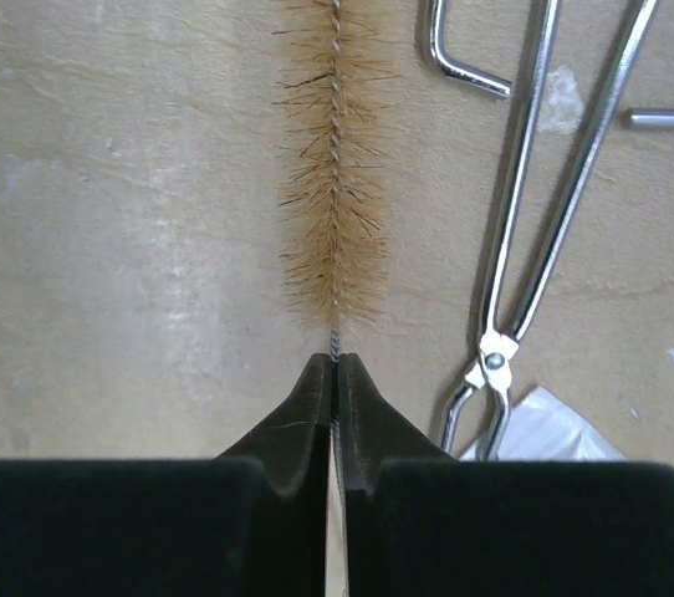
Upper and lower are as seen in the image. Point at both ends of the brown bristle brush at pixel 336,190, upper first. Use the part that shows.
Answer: 335,0 and 337,358
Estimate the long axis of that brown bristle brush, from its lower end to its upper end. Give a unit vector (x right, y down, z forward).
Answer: (0.00, -0.93, -0.36)
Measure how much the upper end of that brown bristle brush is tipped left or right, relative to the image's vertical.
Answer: 0 degrees
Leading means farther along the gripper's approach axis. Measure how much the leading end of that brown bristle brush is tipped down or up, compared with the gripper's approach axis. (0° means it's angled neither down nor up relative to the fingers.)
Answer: 61 degrees up
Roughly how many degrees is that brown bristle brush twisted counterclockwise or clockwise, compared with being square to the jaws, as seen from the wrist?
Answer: 0 degrees
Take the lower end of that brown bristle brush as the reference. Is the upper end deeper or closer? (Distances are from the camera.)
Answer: closer
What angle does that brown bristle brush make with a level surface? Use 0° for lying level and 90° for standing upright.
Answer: 0 degrees
